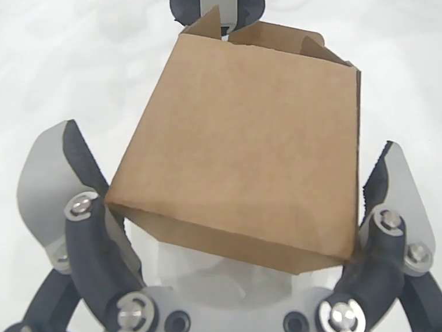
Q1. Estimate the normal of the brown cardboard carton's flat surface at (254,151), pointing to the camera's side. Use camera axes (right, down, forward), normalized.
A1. [-0.06, -0.39, -0.92]

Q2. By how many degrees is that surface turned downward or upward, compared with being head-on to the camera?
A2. up by 26°

